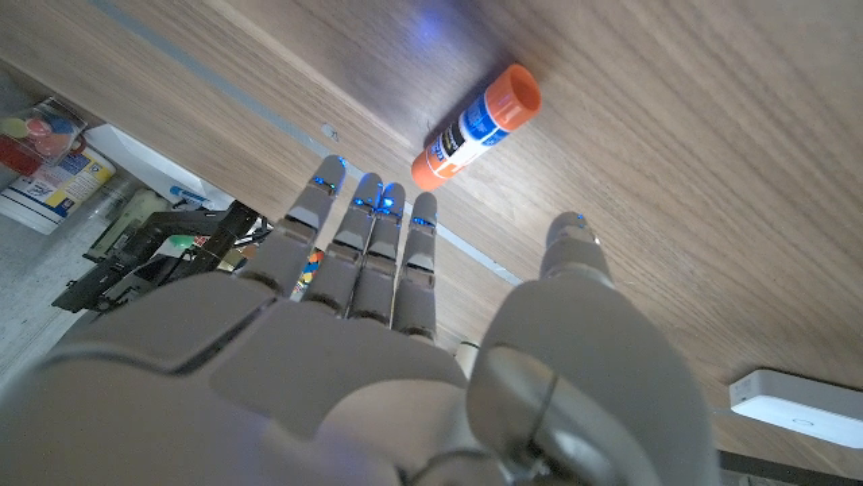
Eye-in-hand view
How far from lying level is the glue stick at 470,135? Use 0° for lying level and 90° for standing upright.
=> 2 deg
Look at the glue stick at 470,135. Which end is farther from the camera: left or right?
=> the left end
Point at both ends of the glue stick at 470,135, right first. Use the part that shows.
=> 534,77 and 416,184
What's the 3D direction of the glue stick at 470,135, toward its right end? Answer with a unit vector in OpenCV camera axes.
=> x=0.55, y=-0.27, z=-0.79
